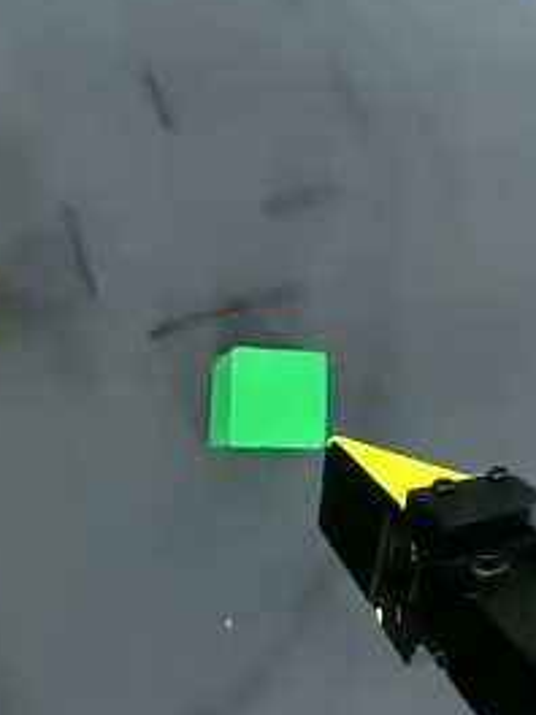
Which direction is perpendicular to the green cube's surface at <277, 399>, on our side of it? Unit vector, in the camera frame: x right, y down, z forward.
[0.27, -0.14, -0.95]
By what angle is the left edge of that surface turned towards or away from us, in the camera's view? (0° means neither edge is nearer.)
towards us by 17°
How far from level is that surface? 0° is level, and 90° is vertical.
1°
